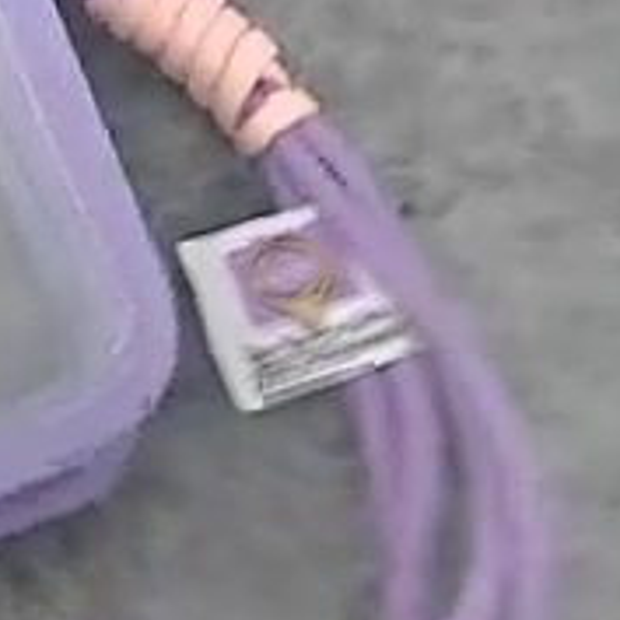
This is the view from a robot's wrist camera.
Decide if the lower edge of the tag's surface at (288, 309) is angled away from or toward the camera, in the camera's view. toward
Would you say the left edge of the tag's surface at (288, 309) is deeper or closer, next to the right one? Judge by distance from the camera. closer
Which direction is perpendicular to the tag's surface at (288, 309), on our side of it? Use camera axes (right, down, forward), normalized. x=0.36, y=-0.37, z=-0.86
